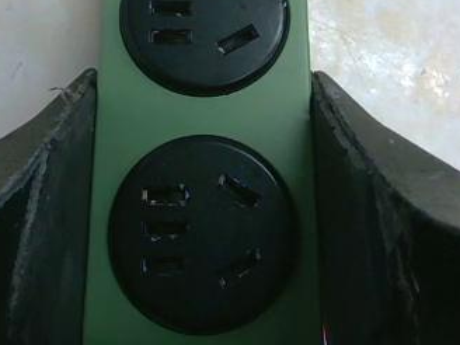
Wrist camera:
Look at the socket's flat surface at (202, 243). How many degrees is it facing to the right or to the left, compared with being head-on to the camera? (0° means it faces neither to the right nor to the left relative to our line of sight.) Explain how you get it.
Normal (right, down, forward): [0.05, -0.09, -0.99]
Result: 1 degree right

